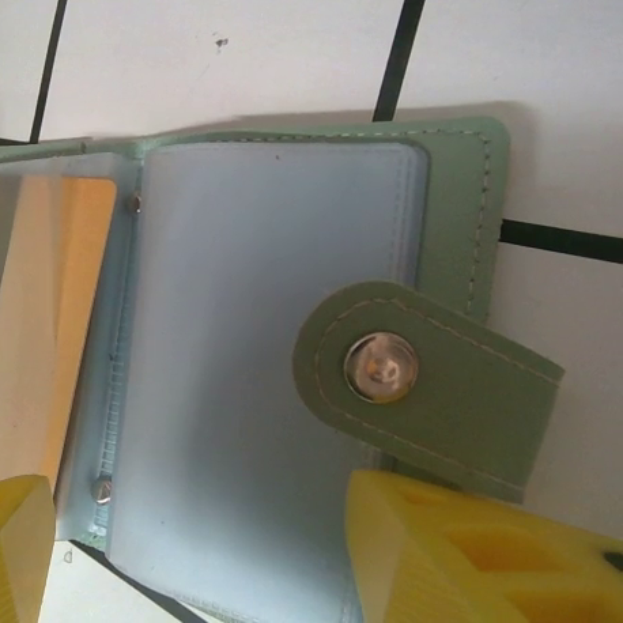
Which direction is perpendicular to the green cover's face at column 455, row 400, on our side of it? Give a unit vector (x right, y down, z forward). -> x=0.16, y=0.13, z=-0.98
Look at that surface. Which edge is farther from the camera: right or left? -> right
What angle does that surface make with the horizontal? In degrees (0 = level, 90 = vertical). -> 30°
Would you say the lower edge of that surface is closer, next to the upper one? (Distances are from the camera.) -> no
